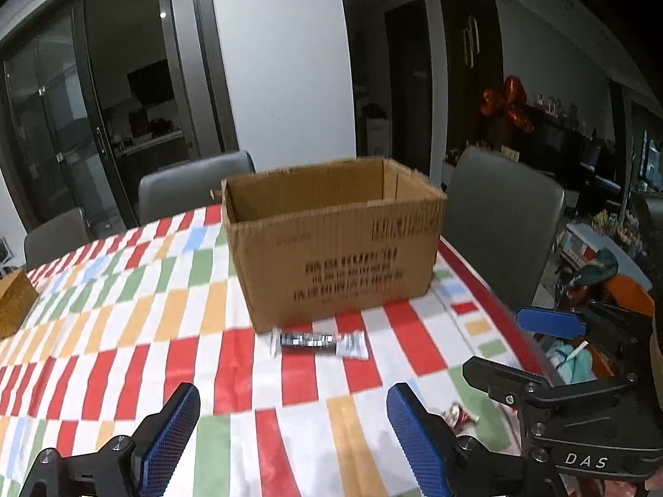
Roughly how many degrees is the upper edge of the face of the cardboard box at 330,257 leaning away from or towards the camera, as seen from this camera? 37 degrees towards
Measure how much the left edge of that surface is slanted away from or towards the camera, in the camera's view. 21 degrees towards
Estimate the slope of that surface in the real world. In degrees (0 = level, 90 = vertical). 87 degrees
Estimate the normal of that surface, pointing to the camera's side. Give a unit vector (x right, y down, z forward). (0.30, 0.55, -0.78)
